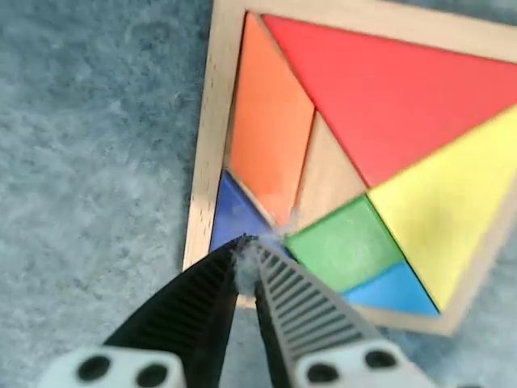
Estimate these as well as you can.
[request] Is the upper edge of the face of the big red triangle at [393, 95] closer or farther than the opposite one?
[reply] closer
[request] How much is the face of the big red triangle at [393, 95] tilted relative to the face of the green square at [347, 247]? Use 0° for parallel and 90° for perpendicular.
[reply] 1 degree
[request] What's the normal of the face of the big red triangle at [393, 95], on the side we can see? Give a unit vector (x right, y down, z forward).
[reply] [0.02, 0.38, -0.93]
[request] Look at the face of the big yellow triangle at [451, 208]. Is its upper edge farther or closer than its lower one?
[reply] closer
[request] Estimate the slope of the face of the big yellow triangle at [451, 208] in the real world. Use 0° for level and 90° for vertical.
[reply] 4 degrees
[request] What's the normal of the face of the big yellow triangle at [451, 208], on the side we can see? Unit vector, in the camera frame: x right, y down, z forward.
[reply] [0.05, 0.39, -0.92]
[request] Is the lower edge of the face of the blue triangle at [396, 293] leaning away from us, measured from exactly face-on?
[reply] yes
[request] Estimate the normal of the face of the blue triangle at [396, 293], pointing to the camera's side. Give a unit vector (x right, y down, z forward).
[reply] [0.03, 0.41, -0.91]
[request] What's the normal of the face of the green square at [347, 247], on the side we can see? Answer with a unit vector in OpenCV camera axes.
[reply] [0.03, 0.39, -0.92]
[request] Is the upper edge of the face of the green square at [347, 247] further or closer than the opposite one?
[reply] closer
